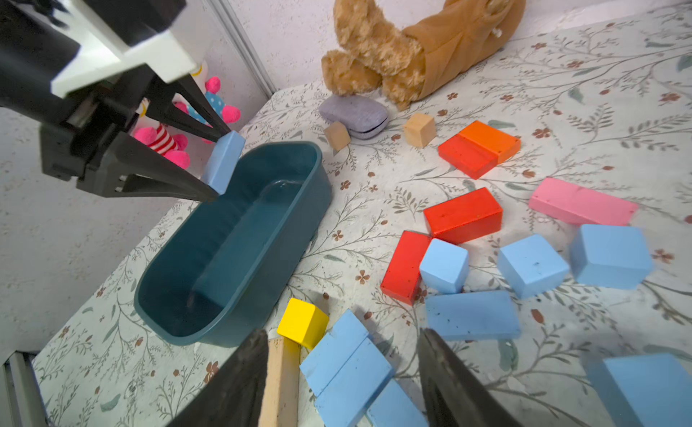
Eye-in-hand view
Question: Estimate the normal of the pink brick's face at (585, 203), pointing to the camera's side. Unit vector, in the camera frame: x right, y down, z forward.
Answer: x=-0.36, y=-0.59, z=-0.72

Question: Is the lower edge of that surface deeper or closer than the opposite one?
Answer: Closer

